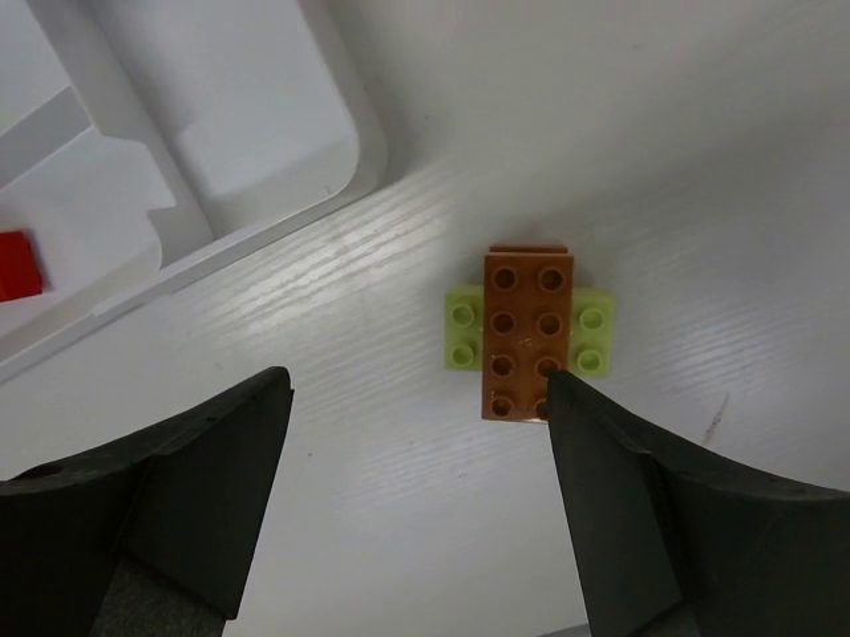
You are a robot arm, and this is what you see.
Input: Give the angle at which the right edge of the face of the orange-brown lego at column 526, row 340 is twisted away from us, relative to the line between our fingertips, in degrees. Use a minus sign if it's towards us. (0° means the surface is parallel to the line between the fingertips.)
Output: -9
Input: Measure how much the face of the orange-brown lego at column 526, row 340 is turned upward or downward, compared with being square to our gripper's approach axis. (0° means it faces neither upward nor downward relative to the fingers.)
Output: 35° upward
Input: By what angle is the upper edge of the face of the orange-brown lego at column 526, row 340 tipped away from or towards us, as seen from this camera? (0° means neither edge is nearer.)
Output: 17° towards us
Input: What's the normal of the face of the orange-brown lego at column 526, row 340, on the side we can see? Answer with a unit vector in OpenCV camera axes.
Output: (-0.19, 0.25, -0.95)
